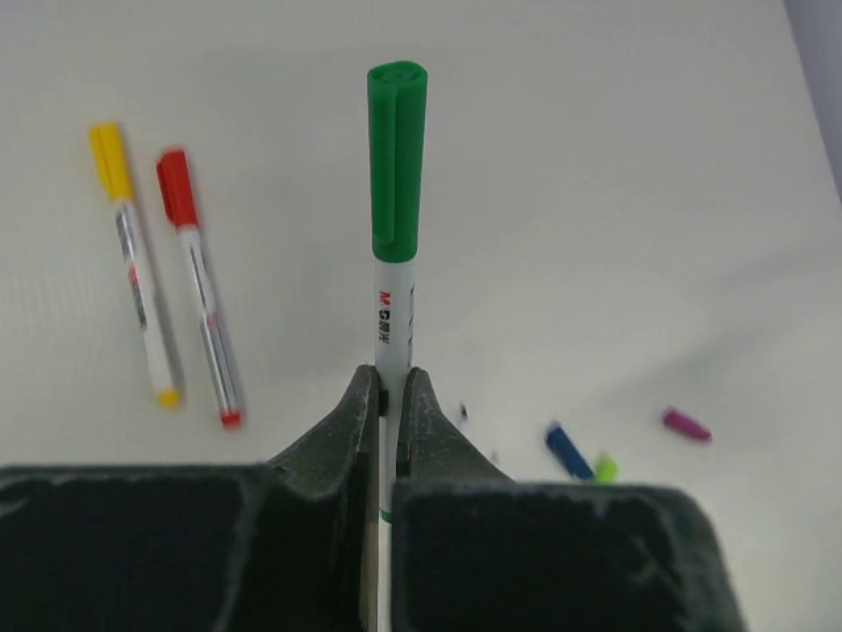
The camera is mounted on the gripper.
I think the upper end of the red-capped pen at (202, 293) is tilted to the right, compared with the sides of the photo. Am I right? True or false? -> false
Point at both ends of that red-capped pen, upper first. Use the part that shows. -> (169, 148) and (234, 428)
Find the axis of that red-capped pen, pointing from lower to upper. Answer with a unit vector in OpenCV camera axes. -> [-0.25, -0.97, 0.06]
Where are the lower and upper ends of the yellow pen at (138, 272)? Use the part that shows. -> (171, 408) and (104, 123)
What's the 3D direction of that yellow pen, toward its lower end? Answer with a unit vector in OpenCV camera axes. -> [0.26, 0.96, -0.05]
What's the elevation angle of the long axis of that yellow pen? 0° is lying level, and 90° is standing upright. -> 1°
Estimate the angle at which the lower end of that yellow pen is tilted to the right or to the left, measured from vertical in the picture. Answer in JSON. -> {"direction": "right", "degrees": 13}
